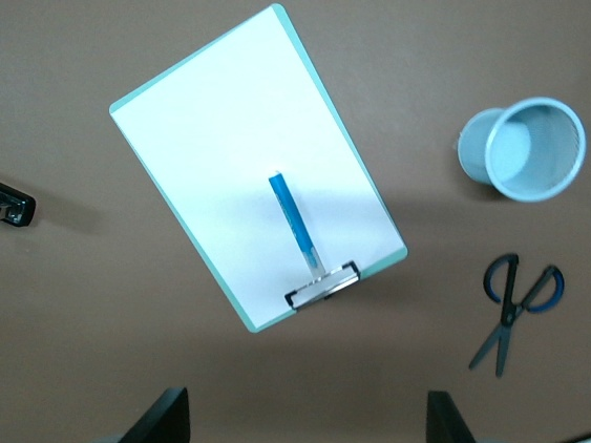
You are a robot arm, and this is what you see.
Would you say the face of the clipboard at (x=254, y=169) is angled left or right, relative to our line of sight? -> left
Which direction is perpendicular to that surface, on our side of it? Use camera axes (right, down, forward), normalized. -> x=-0.11, y=0.18, z=-0.98
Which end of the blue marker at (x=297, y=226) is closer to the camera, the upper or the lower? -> the upper end
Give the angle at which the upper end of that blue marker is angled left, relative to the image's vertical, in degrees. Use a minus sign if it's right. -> 24
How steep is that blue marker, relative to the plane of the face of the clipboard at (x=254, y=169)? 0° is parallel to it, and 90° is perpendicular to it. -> 4°
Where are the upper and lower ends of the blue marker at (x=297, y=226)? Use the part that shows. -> (x=274, y=174) and (x=320, y=277)
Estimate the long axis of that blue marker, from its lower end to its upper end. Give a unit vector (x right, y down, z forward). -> x=-0.40, y=-0.90, z=-0.19
